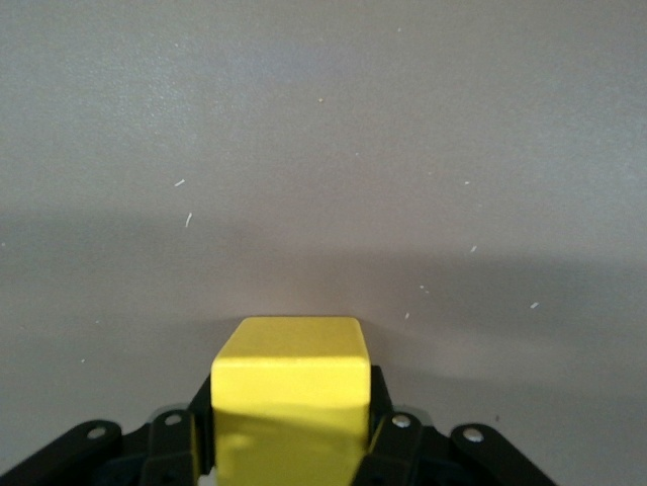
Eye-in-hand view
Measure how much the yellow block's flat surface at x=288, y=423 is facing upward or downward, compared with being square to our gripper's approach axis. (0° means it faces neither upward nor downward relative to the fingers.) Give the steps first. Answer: Normal (right, down, forward): (0.01, 0.06, -1.00)
Fingers: (0.00, -0.11, 0.99)
Result: up by 3°
